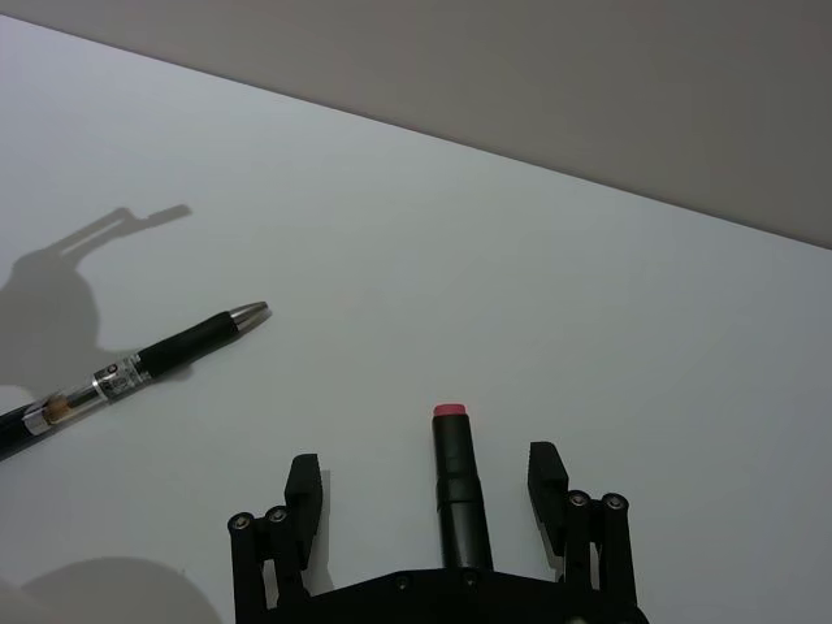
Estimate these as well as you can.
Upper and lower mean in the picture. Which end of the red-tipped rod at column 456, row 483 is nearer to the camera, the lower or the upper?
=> lower
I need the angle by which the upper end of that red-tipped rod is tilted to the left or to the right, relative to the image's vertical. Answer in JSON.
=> {"direction": "left", "degrees": 7}
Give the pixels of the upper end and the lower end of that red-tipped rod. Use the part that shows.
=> column 446, row 404 and column 467, row 571
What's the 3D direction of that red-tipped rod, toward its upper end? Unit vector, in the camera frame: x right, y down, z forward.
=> x=-0.07, y=-0.76, z=0.64
